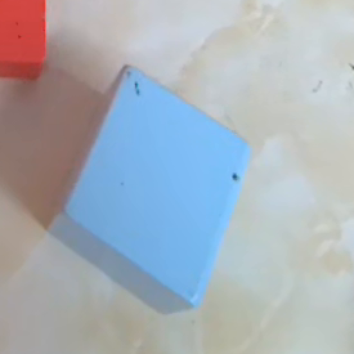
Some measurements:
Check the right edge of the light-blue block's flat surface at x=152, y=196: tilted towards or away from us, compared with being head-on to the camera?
away from us
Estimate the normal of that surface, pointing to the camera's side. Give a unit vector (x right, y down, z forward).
(0.21, -0.12, -0.97)
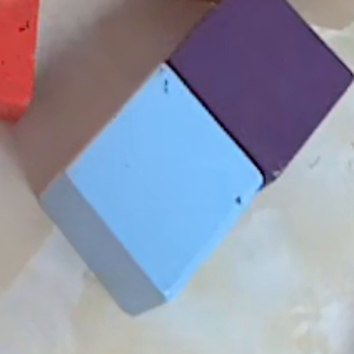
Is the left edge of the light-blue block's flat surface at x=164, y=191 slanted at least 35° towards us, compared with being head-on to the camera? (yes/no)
no
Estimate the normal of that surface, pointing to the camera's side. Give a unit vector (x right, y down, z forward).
(0.29, -0.18, -0.94)
